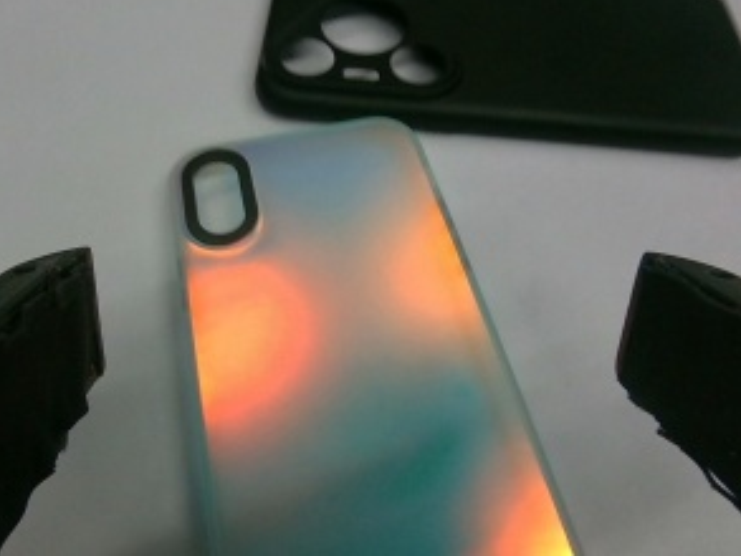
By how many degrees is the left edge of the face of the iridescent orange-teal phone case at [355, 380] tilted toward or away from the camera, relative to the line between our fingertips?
toward the camera by 1°
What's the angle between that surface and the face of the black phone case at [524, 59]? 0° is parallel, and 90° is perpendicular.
0°
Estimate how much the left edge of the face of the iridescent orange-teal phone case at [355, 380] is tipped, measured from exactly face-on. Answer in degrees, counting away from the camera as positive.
-6
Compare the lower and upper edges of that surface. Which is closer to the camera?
the lower edge
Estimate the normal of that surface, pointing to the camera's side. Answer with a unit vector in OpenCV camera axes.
[0.12, -0.43, -0.89]
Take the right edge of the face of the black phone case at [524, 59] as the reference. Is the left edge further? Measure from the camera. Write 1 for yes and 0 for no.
0
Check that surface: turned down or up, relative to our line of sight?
up
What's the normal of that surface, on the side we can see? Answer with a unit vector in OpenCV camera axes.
[0.12, -0.43, -0.89]
